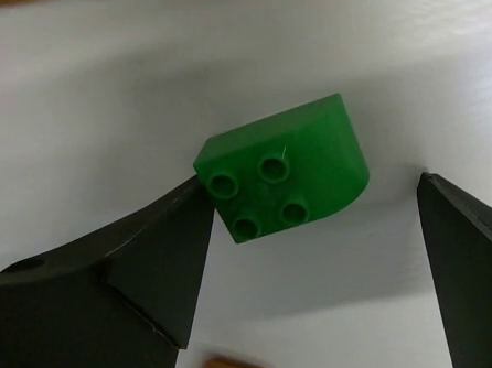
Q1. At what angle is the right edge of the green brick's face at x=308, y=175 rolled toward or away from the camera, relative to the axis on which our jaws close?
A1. 3° toward the camera

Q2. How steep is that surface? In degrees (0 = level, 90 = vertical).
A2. 3°

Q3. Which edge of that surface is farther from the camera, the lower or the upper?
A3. the lower edge

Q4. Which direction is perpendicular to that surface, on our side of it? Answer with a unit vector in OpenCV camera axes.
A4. (-0.20, 0.48, -0.85)

